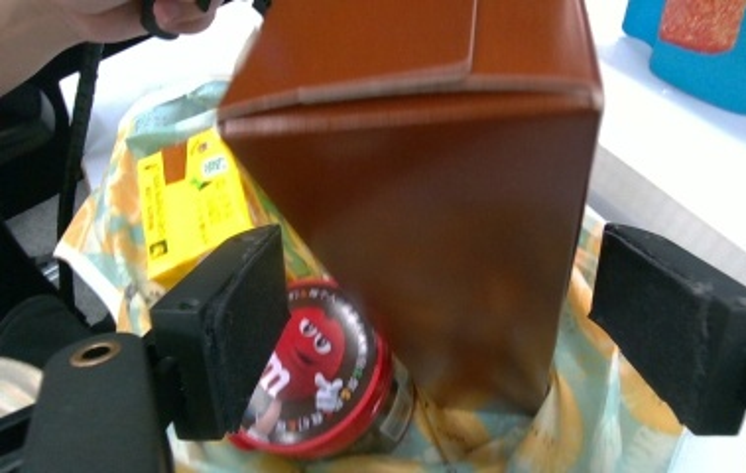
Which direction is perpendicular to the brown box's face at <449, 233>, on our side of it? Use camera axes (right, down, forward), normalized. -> x=-0.17, y=0.82, z=-0.54
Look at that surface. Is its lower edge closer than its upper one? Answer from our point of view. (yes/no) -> no
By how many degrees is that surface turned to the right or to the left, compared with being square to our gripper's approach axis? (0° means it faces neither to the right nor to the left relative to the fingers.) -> 8° to the left
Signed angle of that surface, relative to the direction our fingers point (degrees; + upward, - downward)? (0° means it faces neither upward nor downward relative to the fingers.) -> -38
